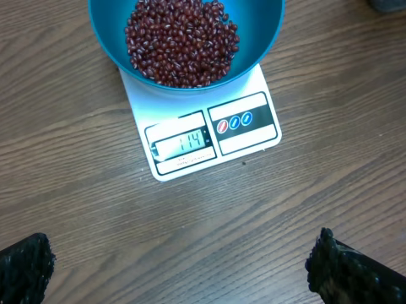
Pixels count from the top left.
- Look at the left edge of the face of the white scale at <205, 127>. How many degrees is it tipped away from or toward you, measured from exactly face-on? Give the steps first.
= Normal (right, down, forward): (0.11, 0.00, -0.99)
Result: toward me by 7°
